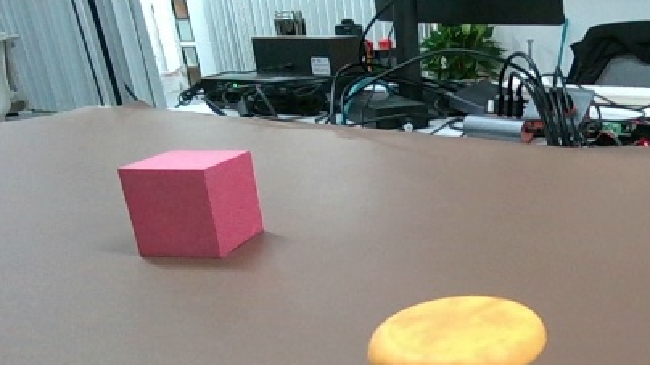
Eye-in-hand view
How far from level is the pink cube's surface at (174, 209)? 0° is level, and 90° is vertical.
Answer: 90°.
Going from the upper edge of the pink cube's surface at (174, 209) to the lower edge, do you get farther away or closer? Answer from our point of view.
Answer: Farther away.
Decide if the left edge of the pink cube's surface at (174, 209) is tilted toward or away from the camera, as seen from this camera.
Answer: Away from the camera.
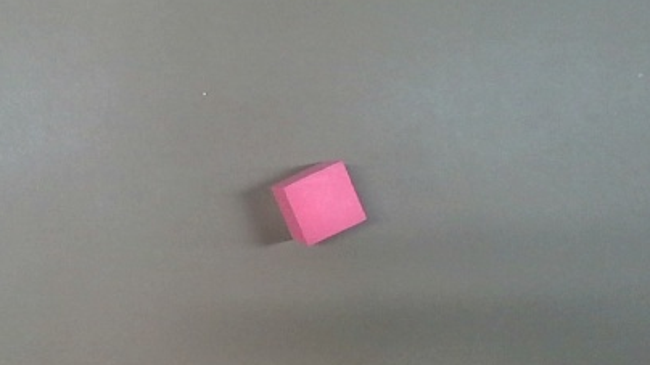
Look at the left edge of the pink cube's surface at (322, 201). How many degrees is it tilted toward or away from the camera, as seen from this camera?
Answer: 15° toward the camera.
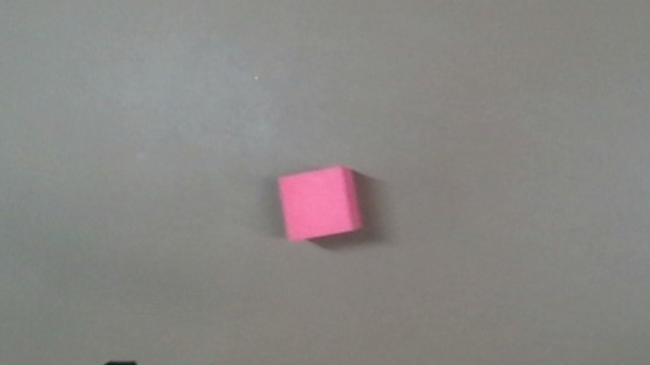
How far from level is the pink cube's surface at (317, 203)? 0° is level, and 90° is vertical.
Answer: 1°.
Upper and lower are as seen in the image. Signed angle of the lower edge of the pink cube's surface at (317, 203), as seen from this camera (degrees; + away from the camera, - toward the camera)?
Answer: 0
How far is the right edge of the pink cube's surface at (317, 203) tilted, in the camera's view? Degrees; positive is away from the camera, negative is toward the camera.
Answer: -12
